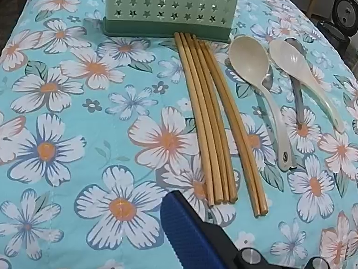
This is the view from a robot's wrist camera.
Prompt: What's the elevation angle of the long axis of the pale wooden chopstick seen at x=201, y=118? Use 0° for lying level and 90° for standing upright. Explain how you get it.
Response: Ends: upper x=178, y=32; lower x=213, y=205
Axis, lower to upper (right, down, forward): [-0.10, -0.78, 0.62]
Up: [0.27, -0.61, -0.74]
Result: 1°

